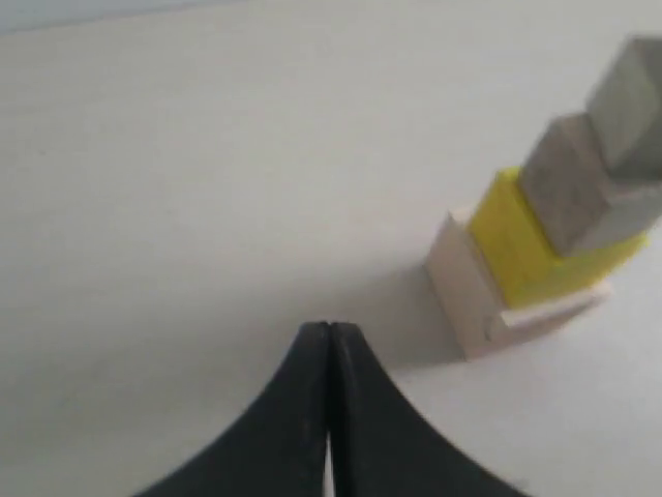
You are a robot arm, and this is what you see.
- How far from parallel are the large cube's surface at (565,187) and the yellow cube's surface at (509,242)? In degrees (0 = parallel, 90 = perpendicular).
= 0 degrees
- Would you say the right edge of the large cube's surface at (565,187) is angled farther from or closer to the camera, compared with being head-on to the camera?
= Closer
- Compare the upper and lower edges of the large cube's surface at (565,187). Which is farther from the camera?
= Lower
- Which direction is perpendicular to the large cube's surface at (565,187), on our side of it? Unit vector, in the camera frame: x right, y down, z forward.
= [-0.95, 0.23, -0.22]
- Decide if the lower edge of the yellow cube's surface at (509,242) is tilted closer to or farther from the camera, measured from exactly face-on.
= Farther
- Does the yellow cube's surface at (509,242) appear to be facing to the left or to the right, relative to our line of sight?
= Left
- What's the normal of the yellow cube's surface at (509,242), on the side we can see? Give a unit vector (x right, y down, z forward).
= [-0.95, 0.22, -0.22]
